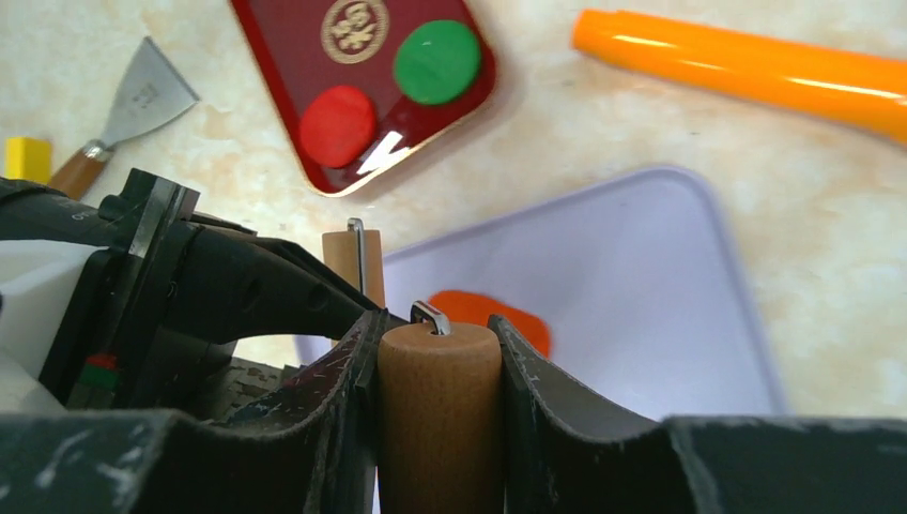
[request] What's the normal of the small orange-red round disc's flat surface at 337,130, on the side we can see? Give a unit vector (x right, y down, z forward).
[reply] x=-0.25, y=-0.02, z=-0.97
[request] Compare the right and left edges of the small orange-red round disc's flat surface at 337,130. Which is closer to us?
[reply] Right.
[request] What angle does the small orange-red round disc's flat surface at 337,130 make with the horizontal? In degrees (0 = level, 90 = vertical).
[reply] 2°.
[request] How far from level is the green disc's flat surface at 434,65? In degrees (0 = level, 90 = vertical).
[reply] 2°.
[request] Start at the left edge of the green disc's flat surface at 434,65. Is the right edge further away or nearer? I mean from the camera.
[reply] Nearer.
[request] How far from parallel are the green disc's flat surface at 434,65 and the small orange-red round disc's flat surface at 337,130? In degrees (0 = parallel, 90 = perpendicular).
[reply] 3°.
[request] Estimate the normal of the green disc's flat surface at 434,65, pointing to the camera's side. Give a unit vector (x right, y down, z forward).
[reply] x=-0.29, y=-0.01, z=-0.96
